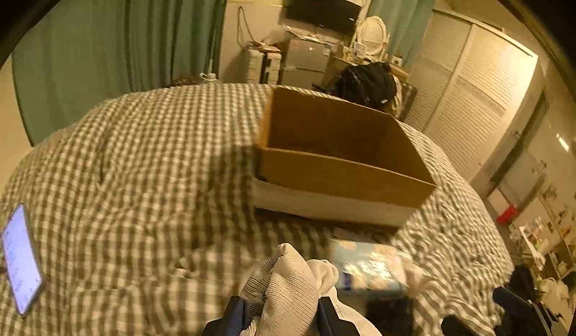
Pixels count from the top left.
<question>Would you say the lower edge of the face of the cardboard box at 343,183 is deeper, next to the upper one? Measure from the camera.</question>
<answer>yep</answer>
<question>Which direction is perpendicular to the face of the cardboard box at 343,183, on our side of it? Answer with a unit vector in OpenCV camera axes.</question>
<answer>[0.01, 0.61, -0.79]</answer>
